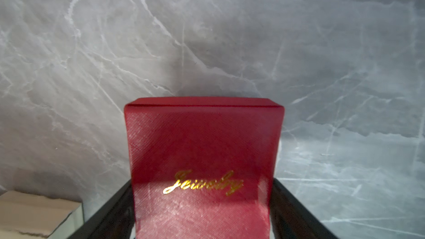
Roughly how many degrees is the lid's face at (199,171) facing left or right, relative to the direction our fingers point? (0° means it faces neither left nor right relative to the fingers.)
right by 1°
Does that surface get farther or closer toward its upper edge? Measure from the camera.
closer
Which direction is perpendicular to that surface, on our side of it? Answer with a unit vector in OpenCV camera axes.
(0.08, 0.30, -0.95)
